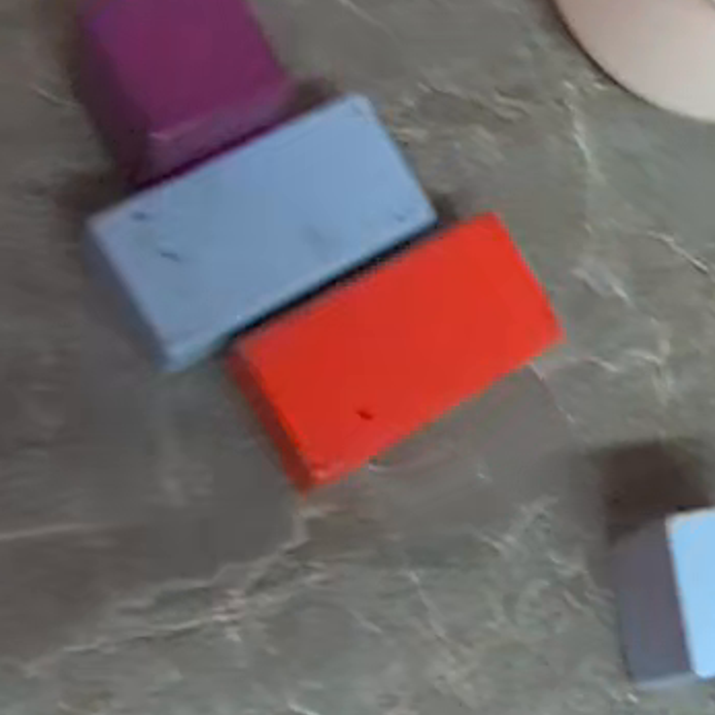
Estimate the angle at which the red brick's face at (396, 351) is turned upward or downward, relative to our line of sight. Upward by 16°.
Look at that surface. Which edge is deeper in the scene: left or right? The right edge.
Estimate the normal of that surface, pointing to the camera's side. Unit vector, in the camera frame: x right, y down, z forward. x=0.24, y=-0.26, z=-0.93
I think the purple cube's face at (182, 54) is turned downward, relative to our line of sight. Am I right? No.
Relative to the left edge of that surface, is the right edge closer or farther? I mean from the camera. Farther.
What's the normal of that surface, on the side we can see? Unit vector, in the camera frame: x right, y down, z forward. x=0.23, y=-0.28, z=-0.93
